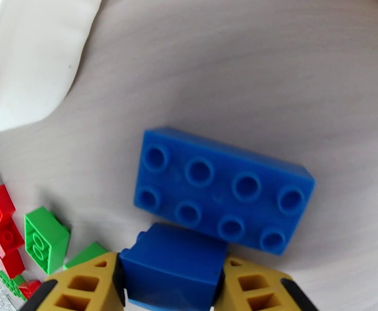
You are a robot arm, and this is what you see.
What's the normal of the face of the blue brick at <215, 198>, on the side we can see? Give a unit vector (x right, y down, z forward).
x=-0.26, y=0.17, z=-0.95
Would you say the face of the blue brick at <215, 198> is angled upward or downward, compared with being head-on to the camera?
Downward
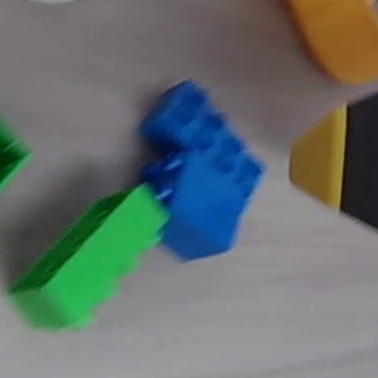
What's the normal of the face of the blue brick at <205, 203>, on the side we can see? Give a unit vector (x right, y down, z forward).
x=0.68, y=-0.21, z=-0.70
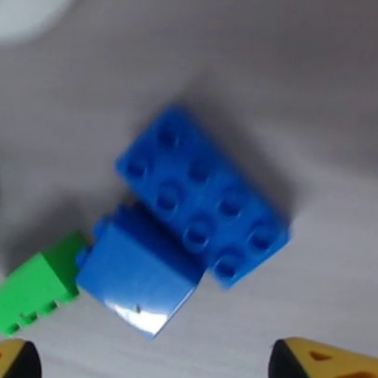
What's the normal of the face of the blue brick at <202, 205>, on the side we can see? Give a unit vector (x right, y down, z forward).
x=-0.15, y=0.21, z=-0.97
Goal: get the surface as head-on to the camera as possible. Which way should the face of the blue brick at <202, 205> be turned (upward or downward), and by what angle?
Turn it 15 degrees upward
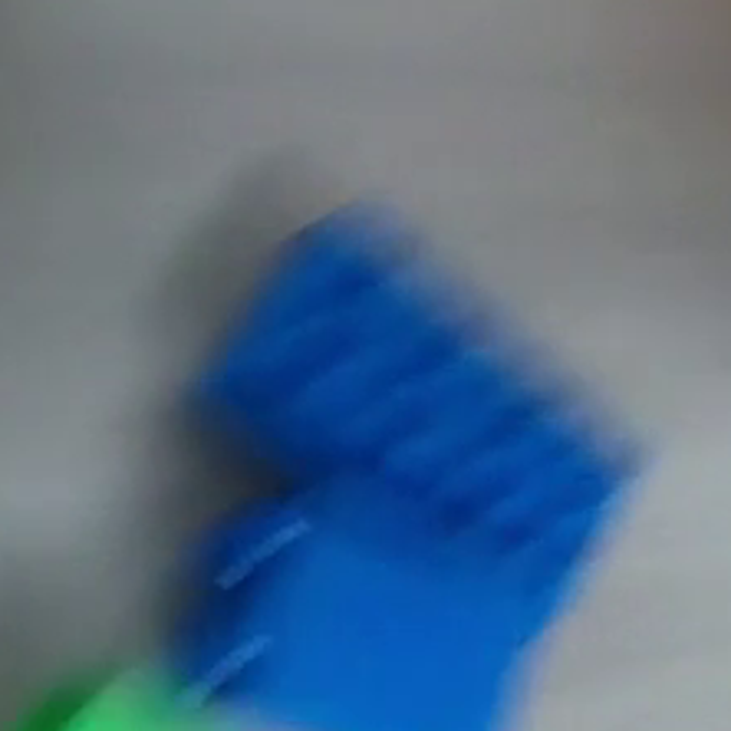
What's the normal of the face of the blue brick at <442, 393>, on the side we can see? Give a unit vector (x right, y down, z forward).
x=0.34, y=-0.11, z=-0.93
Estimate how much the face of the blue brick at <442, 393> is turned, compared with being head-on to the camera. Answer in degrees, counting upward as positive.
6
